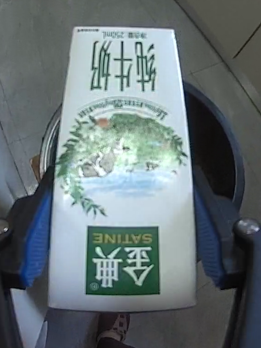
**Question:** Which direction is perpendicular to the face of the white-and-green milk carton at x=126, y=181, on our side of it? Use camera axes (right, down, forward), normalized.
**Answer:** [0.06, -0.24, -0.97]

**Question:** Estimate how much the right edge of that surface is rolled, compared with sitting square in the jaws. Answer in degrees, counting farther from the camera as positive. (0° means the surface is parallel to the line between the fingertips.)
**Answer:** 1

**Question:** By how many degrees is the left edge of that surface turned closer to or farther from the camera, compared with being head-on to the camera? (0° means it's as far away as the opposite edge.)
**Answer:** Closer by 3 deg

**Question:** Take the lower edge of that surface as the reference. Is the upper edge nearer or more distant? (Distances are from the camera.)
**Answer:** More distant

